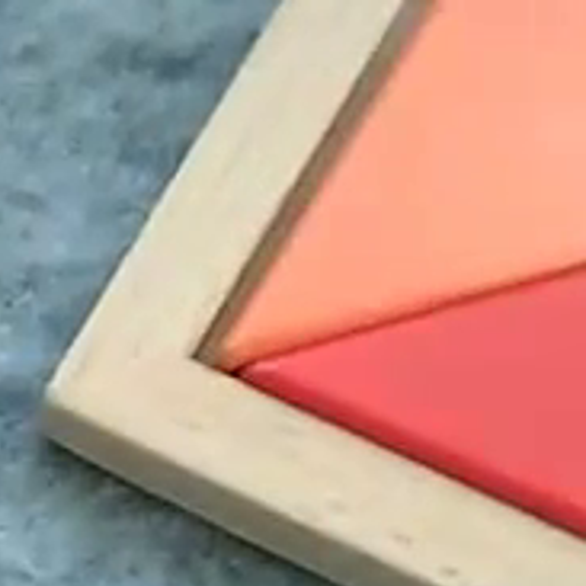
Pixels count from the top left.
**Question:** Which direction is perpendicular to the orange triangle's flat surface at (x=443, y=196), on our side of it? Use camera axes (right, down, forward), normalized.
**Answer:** (0.21, -0.46, -0.86)

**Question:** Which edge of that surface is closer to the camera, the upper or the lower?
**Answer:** The lower edge

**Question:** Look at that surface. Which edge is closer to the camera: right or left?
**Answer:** The left edge

